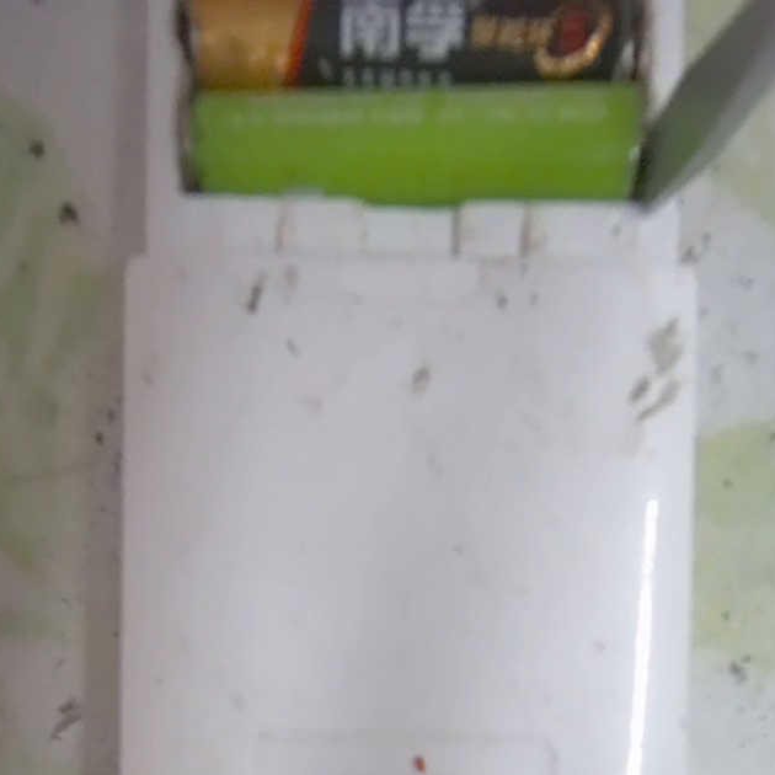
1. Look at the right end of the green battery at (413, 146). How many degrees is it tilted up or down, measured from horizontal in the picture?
1 deg up
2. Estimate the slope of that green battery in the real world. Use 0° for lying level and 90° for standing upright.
1 deg
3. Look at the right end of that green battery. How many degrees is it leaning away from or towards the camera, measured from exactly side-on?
1 deg towards
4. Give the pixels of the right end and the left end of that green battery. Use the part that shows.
(640, 142) and (189, 149)
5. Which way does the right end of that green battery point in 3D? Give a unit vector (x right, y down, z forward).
[1.00, -0.01, -0.04]
